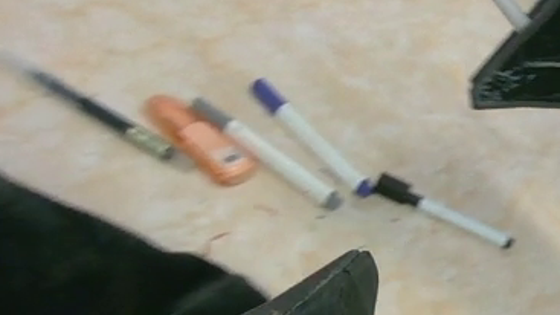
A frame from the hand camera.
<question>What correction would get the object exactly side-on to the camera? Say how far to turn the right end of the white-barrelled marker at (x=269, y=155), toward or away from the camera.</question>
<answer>turn it away from the camera by 25 deg</answer>
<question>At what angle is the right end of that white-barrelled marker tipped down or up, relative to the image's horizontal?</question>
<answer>down by 37 deg</answer>
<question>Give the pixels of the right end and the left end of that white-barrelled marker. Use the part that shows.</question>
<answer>(x=339, y=206) and (x=194, y=99)</answer>
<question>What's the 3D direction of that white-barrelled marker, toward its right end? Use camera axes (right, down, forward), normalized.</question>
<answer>(0.72, 0.56, -0.41)</answer>
